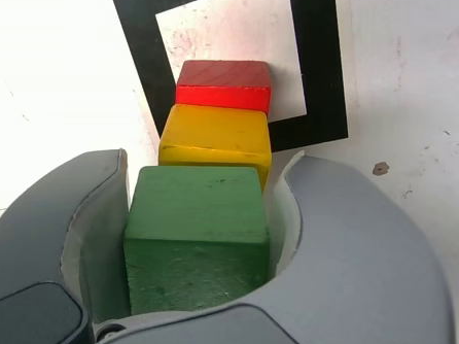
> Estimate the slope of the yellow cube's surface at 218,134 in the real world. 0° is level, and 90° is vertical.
85 degrees.
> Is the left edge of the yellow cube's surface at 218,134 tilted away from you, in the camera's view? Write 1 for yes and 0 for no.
0
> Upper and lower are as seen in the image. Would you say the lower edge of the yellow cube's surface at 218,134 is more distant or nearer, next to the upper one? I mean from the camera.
Nearer.
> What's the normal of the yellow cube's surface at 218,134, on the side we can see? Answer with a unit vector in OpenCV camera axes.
(0.11, -0.82, -0.57)
